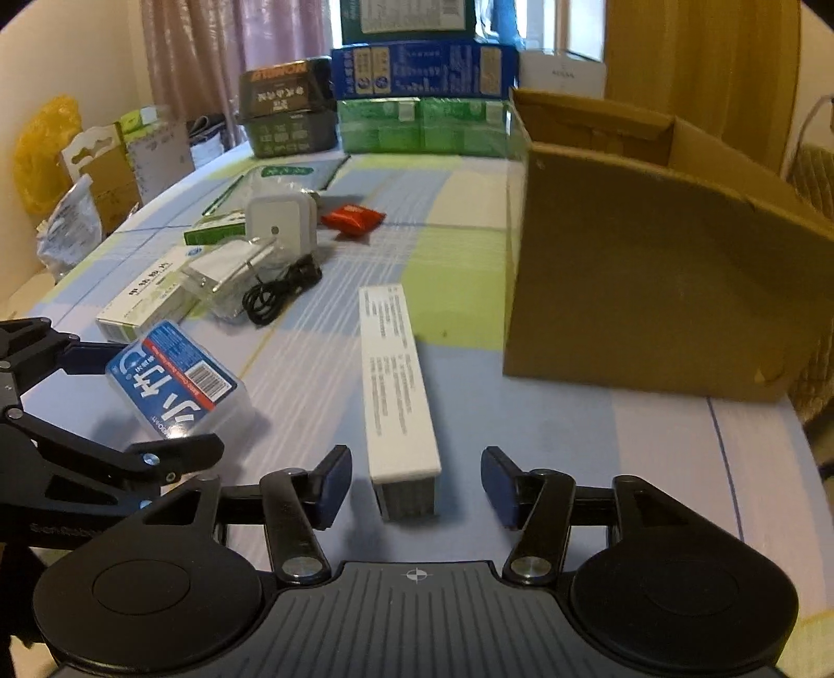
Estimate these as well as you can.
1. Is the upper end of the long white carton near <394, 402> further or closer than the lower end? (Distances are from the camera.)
Further.
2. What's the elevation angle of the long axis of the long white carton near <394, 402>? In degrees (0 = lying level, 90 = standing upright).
0 deg.
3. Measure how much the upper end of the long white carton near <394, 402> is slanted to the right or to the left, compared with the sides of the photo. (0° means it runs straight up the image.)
To the left by 8 deg.
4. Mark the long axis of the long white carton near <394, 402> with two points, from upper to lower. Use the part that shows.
<378, 284> and <411, 520>
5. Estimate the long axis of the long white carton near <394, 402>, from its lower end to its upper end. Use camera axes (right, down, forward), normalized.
[-0.14, -0.65, 0.74]
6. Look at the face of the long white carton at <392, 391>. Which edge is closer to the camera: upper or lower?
The lower edge.
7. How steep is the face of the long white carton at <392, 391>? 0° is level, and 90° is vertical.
2 deg.
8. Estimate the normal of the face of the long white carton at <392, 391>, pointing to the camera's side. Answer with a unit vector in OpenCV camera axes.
[-0.03, -0.77, -0.64]
